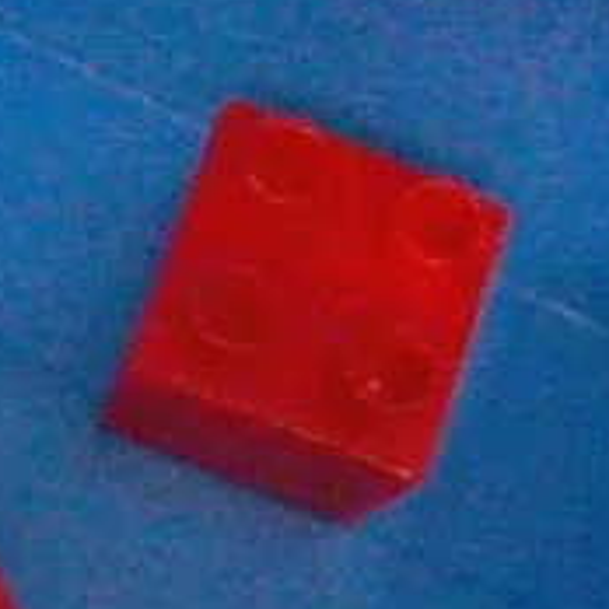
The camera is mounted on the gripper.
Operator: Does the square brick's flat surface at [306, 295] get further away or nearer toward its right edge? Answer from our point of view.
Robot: Further away.
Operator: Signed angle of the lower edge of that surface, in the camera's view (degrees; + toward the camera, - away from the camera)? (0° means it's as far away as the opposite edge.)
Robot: 16
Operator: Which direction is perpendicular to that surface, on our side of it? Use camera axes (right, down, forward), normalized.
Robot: (0.20, -0.27, -0.94)
